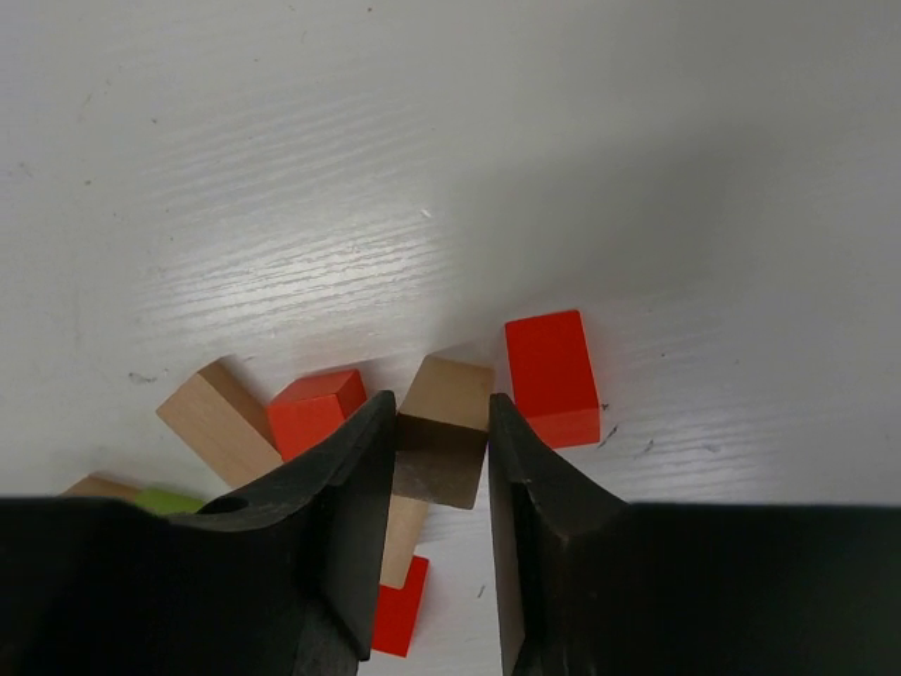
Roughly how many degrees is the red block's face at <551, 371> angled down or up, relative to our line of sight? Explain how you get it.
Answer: Normal (right, down, forward): x=-0.22, y=-0.48, z=-0.85
Result: 25 degrees up
